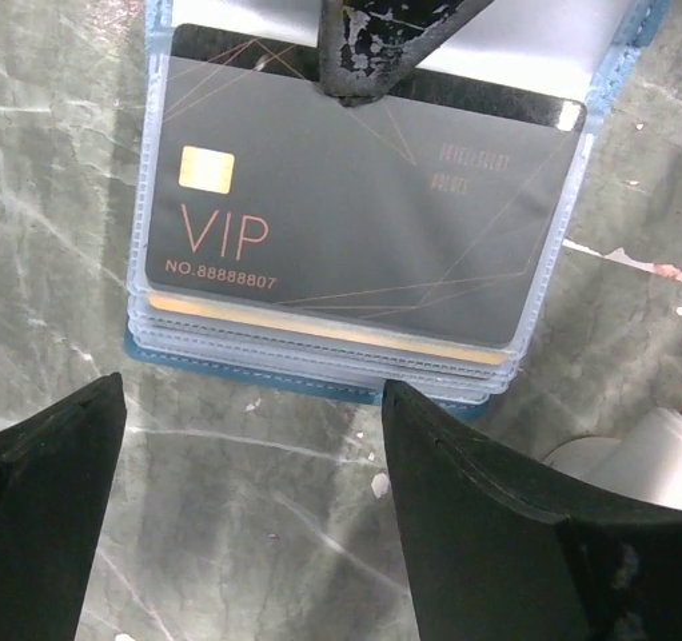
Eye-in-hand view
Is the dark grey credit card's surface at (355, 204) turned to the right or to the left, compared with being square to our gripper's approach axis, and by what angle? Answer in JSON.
{"direction": "left", "degrees": 3}
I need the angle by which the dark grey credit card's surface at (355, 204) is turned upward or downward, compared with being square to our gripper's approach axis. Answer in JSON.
{"direction": "up", "degrees": 32}
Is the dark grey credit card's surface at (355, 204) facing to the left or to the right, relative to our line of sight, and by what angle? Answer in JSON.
{"direction": "right", "degrees": 5}
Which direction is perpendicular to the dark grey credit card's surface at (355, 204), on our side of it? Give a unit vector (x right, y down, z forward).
(0.06, 0.32, -0.95)
